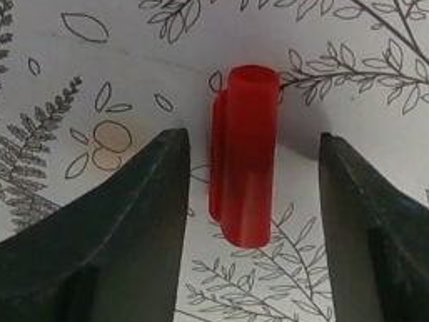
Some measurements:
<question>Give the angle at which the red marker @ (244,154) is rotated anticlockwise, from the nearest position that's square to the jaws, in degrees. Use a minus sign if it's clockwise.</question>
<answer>-5</answer>
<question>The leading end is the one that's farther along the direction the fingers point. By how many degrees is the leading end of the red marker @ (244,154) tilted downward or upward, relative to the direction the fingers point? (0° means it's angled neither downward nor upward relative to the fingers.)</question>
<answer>59 deg up.</answer>
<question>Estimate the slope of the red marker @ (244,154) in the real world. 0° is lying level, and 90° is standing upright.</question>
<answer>4 deg.</answer>
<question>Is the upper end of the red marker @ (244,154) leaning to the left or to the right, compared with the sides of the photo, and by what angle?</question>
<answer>5 deg right.</answer>
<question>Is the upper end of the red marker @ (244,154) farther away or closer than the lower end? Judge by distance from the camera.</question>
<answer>Closer.</answer>
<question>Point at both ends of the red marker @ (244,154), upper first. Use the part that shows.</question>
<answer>(251,66) and (236,246)</answer>
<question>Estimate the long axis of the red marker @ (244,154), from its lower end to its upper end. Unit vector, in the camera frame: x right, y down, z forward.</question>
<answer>[0.05, -0.89, -0.46]</answer>
